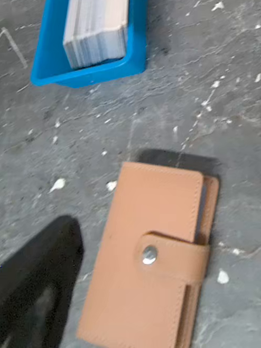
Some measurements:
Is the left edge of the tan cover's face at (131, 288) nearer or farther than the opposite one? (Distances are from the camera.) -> Farther
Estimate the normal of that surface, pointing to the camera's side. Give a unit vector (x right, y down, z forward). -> x=-0.53, y=-0.09, z=-0.84
